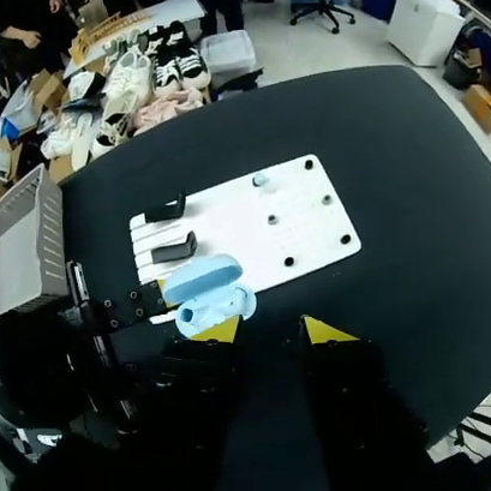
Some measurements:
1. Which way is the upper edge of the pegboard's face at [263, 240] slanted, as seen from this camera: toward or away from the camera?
Away
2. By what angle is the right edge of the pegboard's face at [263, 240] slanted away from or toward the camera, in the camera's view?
Toward by 2°
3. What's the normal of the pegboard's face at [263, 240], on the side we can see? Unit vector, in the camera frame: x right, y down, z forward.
(-0.11, -0.25, -0.96)
